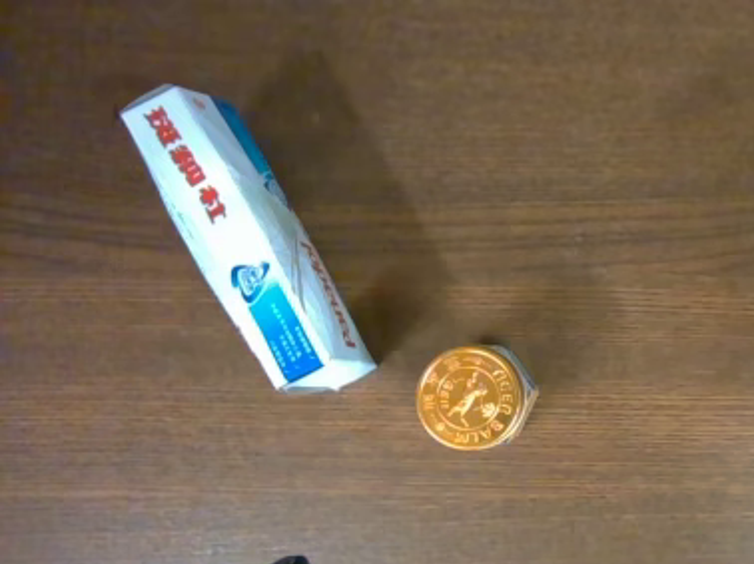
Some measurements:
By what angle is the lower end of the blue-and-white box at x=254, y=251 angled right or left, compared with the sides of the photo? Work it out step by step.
Ends: lower x=335, y=390; upper x=158, y=88
Result: Right by 30°
